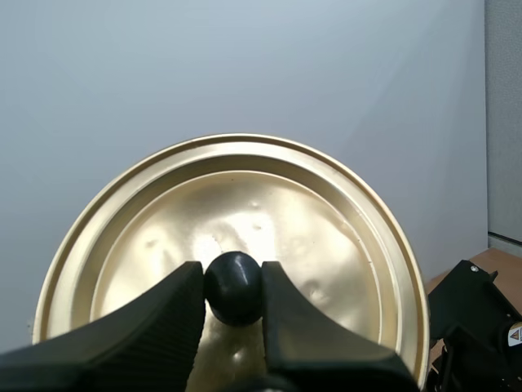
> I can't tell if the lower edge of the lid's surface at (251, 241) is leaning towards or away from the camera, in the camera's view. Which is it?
towards
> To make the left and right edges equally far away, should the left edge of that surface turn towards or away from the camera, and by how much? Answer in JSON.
{"turn": "towards", "degrees": 3}
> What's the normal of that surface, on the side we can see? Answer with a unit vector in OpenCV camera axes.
(-0.01, -0.36, -0.93)
